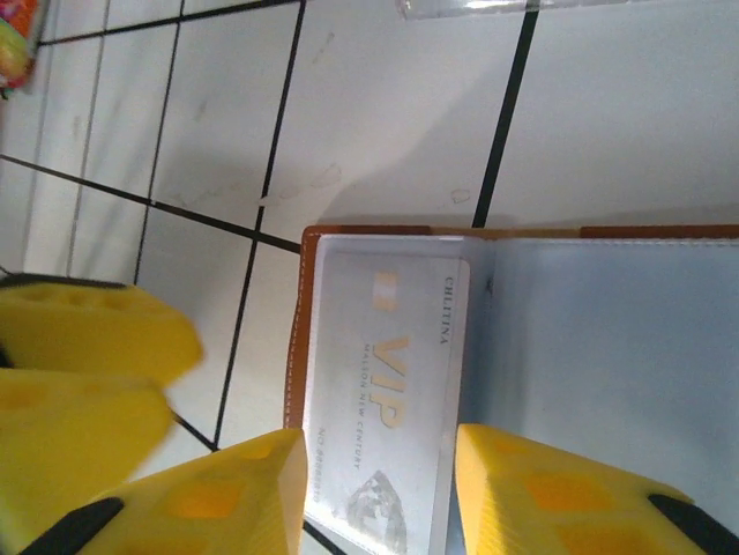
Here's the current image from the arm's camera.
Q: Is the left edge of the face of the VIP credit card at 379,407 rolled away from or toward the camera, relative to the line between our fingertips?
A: Away.
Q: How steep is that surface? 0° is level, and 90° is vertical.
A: 3 deg.
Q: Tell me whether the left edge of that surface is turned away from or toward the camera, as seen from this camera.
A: Away.
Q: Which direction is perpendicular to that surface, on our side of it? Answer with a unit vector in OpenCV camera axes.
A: (-0.64, -0.07, -0.77)
